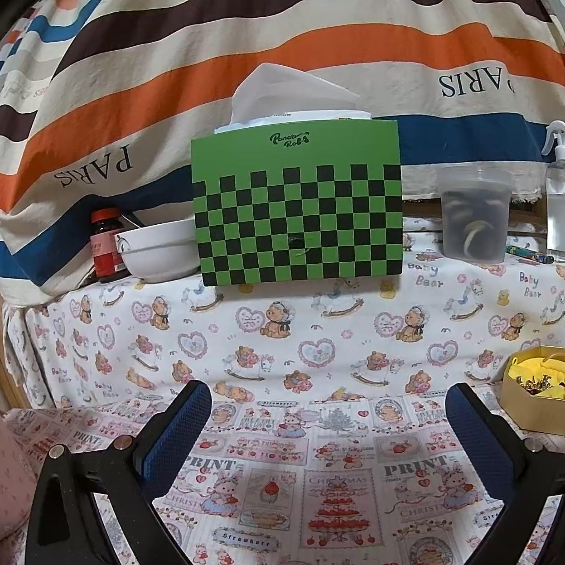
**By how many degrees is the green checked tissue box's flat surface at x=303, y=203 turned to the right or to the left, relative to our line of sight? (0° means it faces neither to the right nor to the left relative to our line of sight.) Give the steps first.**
Normal (right, down, forward): (-0.13, 0.27, -0.95)
Result: Left by 3 deg

